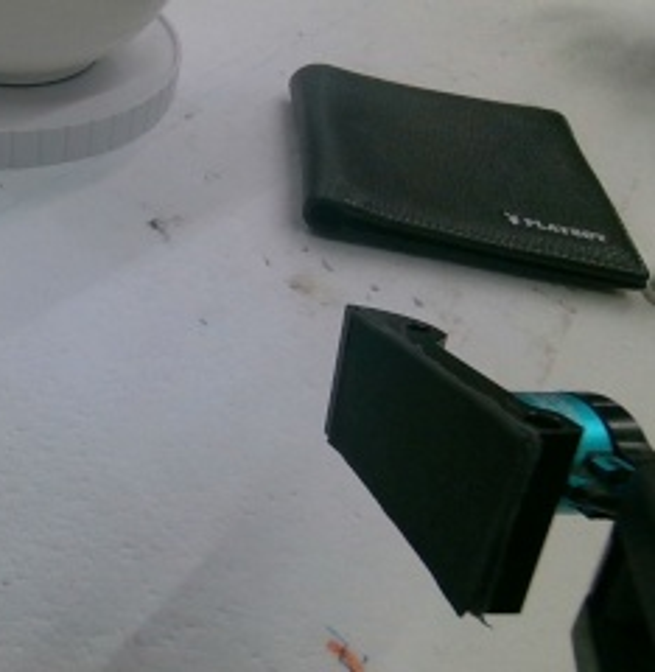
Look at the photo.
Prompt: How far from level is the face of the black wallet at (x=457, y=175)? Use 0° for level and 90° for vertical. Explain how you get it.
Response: Normal (right, down, forward): [0.41, -0.61, -0.68]
Up: [0.39, -0.63, -0.67]
Result: 2°

